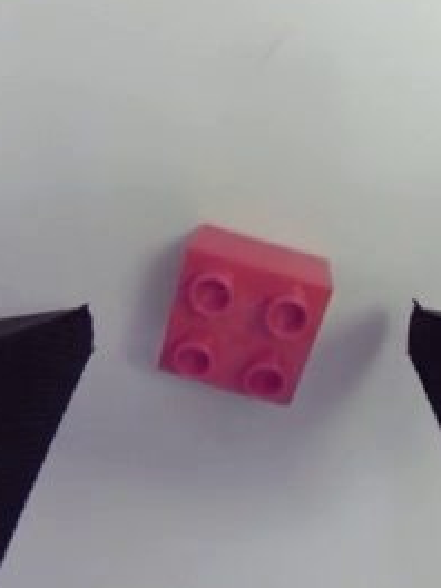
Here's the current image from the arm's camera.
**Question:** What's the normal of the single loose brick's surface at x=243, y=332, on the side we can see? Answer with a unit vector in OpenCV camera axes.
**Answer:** (-0.14, 0.38, -0.91)

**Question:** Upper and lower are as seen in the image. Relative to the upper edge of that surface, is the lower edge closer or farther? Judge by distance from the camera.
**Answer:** Farther

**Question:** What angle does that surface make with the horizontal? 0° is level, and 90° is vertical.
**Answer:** 1°

